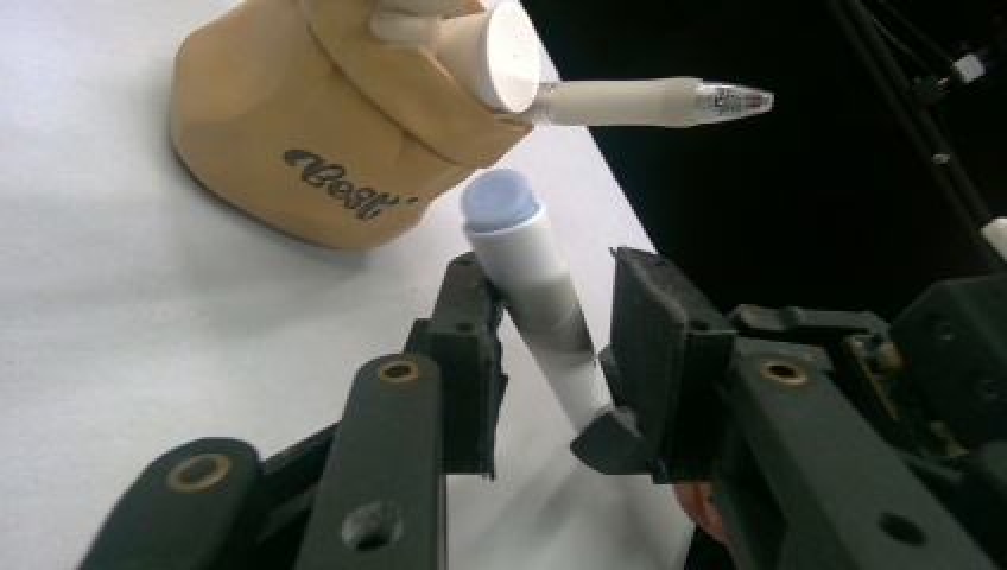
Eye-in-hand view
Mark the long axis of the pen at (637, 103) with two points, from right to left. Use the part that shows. (772, 103) and (516, 104)
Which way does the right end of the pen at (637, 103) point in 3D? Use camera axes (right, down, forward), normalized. (0.84, 0.17, -0.52)
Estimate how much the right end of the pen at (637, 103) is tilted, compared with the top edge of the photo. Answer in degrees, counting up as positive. 0
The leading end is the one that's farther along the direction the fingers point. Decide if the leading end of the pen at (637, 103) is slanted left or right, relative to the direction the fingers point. left
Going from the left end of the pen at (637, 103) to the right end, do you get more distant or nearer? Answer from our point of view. nearer
